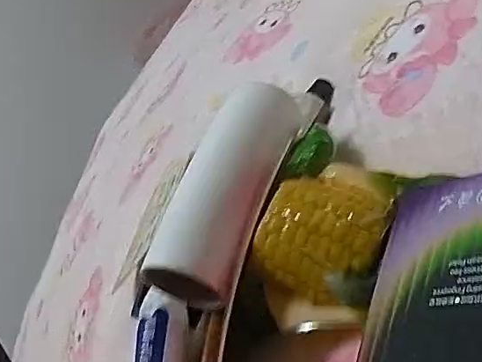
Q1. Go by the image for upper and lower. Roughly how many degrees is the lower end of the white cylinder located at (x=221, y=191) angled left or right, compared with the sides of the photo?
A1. 24 degrees left

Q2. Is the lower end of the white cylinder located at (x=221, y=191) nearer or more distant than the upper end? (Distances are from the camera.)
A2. nearer

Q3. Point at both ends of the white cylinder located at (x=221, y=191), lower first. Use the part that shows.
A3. (x=180, y=301) and (x=274, y=85)

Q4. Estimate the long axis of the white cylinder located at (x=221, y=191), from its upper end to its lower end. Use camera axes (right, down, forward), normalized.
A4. x=-0.33, y=0.80, z=-0.50

